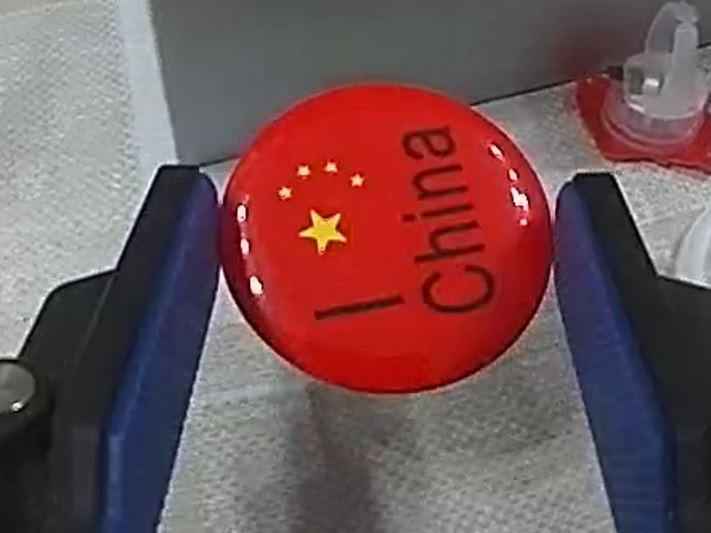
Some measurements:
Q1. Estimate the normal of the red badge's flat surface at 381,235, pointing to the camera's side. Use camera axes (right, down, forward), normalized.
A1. x=0.01, y=-0.36, z=-0.93

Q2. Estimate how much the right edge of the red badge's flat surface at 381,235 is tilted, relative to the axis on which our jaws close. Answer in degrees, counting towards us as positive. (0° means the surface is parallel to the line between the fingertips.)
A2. -1

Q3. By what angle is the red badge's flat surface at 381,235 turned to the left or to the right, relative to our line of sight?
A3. to the right by 2°

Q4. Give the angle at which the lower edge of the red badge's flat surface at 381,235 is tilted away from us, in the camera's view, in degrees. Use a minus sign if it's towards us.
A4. -23

